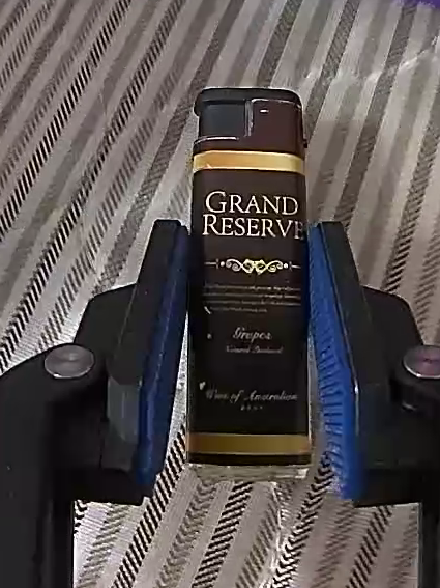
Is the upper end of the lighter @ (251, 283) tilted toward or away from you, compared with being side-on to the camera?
Away
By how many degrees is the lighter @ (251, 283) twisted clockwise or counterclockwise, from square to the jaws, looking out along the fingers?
1 deg CW
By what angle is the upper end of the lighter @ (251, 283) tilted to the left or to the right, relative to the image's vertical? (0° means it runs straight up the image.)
1 deg right
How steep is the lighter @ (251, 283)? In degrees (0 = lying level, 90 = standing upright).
2 deg
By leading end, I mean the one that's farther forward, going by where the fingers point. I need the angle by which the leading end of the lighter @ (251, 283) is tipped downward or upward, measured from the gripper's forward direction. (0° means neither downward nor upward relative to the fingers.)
48 deg up
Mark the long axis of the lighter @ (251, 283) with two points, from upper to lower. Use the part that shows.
(253, 87) and (249, 476)
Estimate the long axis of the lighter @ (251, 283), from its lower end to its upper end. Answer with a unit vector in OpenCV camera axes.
(0.02, -0.99, 0.14)
